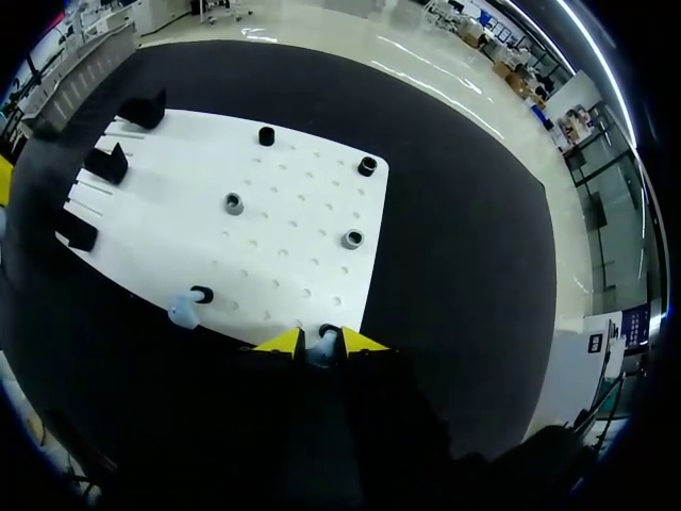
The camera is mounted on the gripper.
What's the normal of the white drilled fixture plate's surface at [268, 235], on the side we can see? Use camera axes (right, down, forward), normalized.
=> (0.27, -0.20, -0.94)
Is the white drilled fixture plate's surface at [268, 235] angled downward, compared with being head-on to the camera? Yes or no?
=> no
